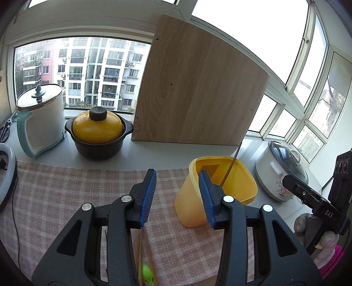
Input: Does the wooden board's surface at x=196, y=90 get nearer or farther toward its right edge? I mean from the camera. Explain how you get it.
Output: Normal (right, down, forward): [0.34, 0.56, -0.75]
Result: Farther
